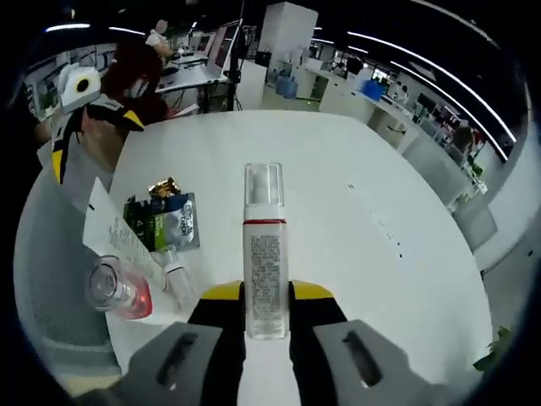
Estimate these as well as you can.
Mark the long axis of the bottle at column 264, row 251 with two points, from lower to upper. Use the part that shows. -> column 267, row 338 and column 263, row 163
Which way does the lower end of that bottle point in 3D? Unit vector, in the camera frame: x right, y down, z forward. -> x=0.03, y=0.96, z=-0.27
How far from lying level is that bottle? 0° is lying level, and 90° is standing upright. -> 24 deg
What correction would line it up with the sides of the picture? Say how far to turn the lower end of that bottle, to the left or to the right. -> Turn it left by 1 deg
